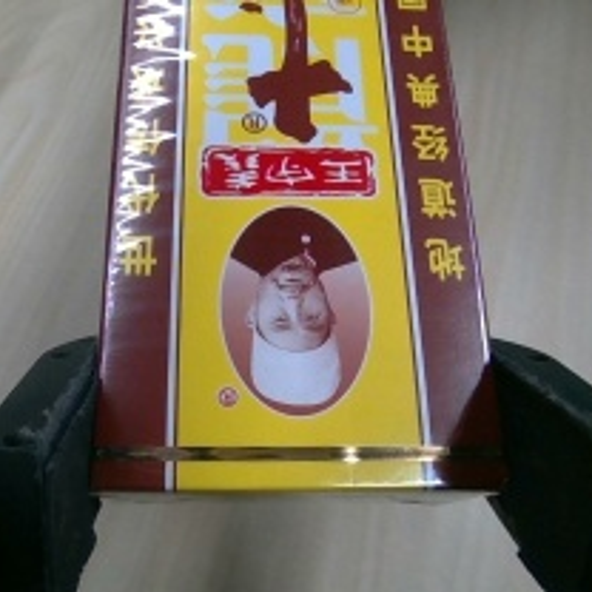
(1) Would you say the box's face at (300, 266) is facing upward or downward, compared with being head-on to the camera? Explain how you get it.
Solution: Normal (right, down, forward): x=0.10, y=-0.41, z=-0.90
Result: Up.
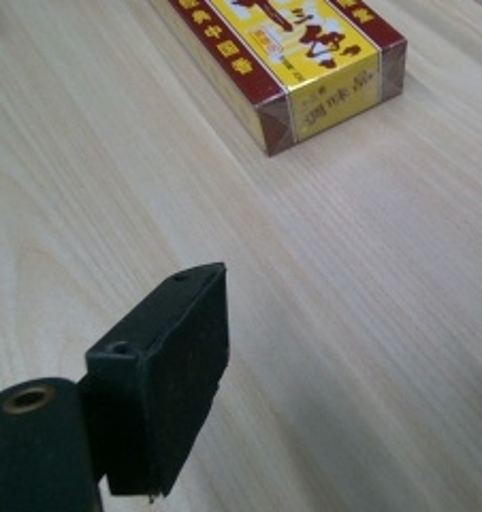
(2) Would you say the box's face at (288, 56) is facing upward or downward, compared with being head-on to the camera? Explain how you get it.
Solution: Normal (right, down, forward): x=-0.22, y=-0.48, z=-0.85
Result: Up.
